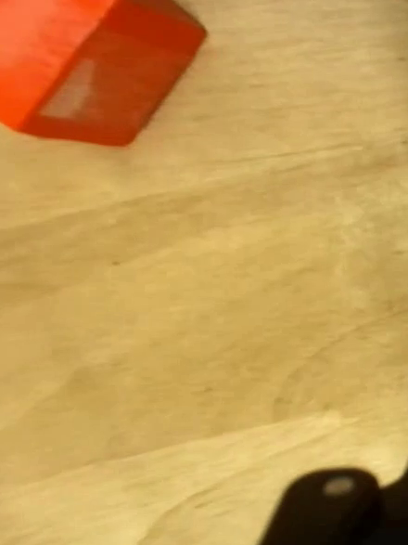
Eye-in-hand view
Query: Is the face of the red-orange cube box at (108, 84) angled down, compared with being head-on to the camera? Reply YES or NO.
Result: YES
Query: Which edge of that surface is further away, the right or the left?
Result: Right.
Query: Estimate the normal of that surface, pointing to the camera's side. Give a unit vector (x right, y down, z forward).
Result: (0.64, 0.68, -0.35)
